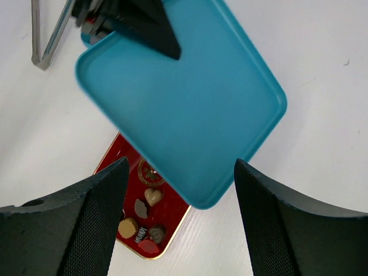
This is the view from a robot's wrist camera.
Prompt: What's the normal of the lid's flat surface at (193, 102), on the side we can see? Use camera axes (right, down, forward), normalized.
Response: [0.39, -0.07, -0.92]

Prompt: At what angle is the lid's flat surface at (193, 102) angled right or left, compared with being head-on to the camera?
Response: 26 deg right

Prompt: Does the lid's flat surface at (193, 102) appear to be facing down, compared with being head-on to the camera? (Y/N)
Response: N

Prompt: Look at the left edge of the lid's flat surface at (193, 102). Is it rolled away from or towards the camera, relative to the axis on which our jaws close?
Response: Towards

